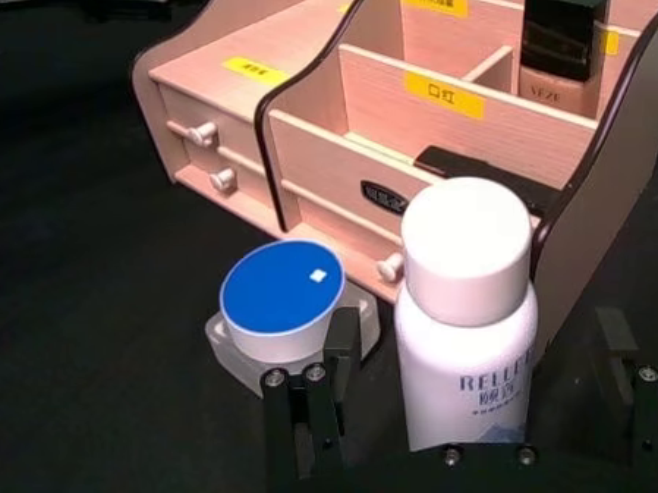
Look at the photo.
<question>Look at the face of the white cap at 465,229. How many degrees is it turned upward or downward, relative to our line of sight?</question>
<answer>38° up</answer>
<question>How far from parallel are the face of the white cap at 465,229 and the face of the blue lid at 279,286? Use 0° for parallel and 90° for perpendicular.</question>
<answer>8°</answer>
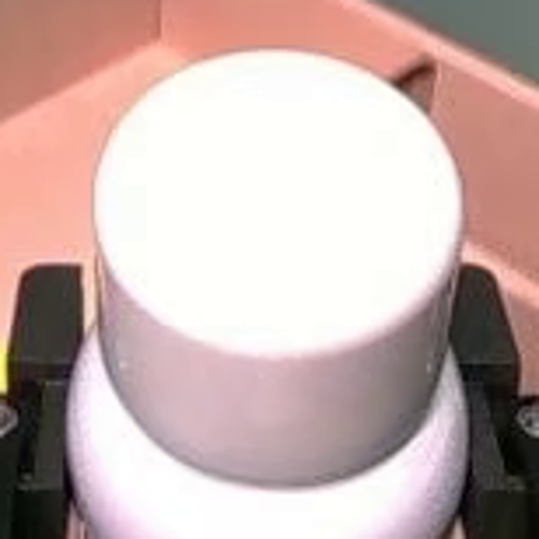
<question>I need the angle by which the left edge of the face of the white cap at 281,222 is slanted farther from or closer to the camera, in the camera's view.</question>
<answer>1° closer</answer>
